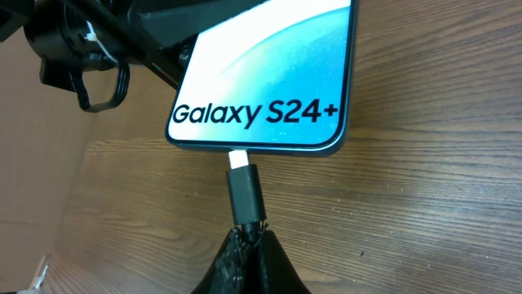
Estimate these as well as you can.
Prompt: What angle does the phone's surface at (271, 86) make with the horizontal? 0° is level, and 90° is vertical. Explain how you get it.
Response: Normal (right, down, forward): [-0.40, -0.34, -0.85]
Up: [-0.57, -0.29, -0.77]
Result: 11 deg.

